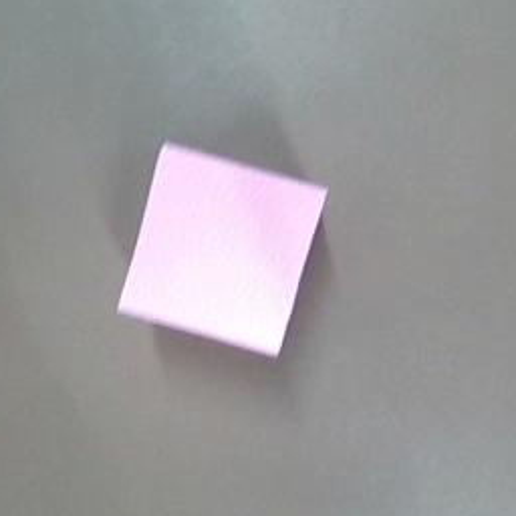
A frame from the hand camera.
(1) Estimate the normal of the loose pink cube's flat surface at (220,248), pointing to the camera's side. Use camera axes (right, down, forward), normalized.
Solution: (-0.04, -0.01, -1.00)
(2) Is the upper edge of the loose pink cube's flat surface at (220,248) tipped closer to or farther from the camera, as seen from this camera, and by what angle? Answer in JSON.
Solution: {"direction": "farther", "degrees": 1}
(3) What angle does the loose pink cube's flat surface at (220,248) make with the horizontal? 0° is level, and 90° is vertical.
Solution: 0°
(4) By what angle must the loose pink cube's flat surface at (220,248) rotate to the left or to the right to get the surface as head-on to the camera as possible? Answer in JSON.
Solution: {"turn": "right", "degrees": 5}
